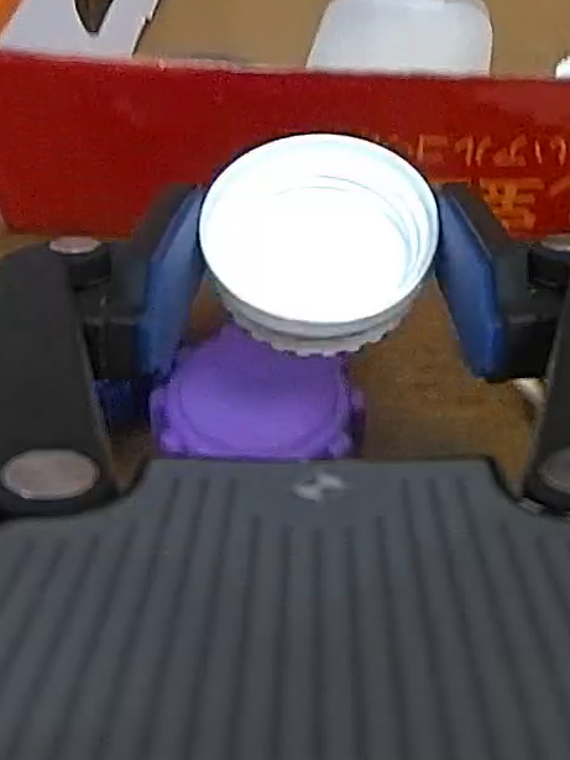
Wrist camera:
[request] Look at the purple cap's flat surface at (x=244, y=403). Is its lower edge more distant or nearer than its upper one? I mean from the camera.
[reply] Nearer
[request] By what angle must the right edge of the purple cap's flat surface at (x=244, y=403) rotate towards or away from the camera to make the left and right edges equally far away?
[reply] Turn it 2° away from the camera
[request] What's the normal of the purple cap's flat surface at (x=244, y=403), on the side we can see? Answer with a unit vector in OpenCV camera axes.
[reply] (0.00, -0.64, -0.77)
